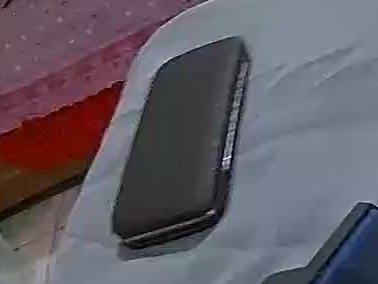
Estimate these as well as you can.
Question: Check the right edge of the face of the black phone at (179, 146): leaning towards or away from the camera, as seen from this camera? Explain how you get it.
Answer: Normal (right, down, forward): (-0.51, -0.67, -0.54)
Result: towards the camera

